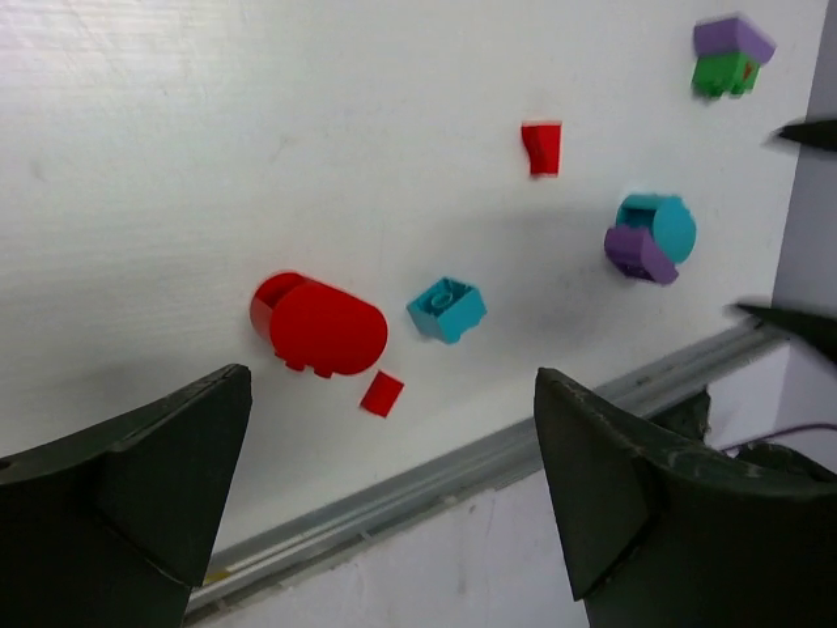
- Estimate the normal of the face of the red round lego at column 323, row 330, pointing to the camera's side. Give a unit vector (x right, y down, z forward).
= (0.55, 0.26, -0.79)
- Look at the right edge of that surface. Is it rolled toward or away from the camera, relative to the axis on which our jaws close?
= away
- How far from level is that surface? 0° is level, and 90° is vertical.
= 1 degree
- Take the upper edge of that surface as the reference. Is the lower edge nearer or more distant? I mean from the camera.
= more distant
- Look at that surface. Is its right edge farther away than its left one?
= yes
